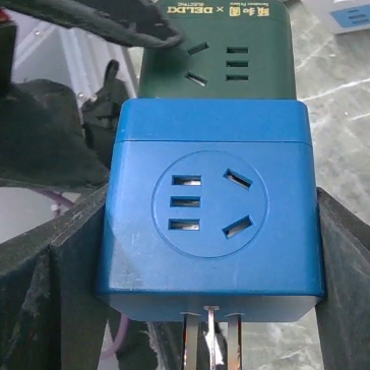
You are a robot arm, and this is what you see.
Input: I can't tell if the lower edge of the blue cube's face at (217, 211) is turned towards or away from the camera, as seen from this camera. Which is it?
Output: Towards the camera
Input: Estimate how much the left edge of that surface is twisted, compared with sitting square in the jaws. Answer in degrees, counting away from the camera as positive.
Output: 0
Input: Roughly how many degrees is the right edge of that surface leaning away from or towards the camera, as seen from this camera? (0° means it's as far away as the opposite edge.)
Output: Towards the camera by 2°
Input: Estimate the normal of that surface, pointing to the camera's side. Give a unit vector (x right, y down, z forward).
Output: (-0.10, -0.35, -0.93)
